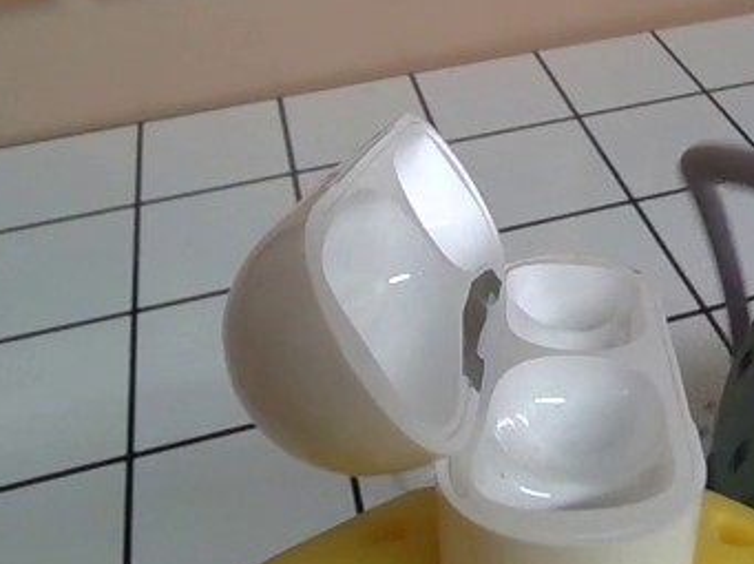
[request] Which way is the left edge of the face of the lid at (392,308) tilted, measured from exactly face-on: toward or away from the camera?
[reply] toward the camera
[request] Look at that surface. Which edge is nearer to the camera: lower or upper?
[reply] the lower edge
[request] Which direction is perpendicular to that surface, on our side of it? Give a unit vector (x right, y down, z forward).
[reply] x=0.80, y=-0.47, z=-0.37
